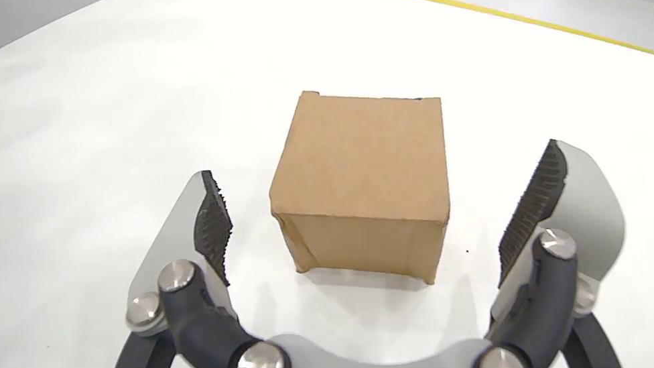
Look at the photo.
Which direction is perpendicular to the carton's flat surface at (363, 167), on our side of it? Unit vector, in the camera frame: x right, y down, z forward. [-0.15, -0.48, -0.86]
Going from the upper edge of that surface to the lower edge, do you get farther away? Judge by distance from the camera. nope
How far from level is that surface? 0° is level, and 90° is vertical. 8°
